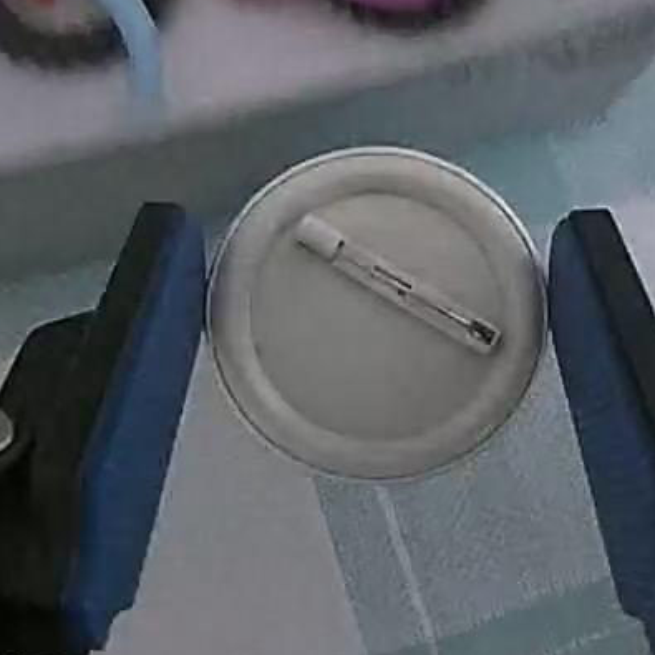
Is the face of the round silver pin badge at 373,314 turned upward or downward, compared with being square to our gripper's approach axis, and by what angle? Up by 33°
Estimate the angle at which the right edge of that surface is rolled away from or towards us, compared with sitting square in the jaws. Away by 1°
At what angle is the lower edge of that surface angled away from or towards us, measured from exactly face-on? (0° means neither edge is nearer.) Away by 1°
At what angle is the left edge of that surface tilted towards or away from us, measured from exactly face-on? Towards by 2°
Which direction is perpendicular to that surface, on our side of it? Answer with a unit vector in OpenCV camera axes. (0.00, 0.03, -1.00)
